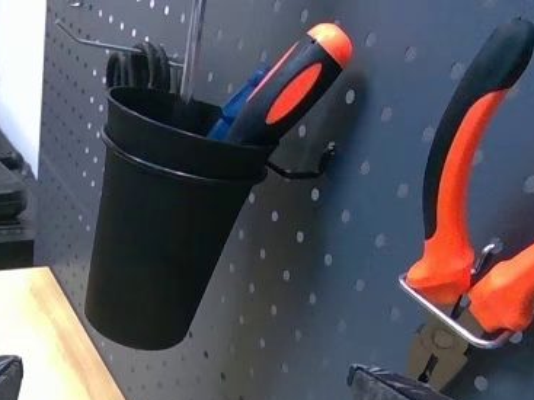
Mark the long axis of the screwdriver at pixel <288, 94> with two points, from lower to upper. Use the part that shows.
<238, 150> and <343, 31>
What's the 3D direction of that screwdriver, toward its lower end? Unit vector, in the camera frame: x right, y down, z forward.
(-0.68, 0.72, 0.12)
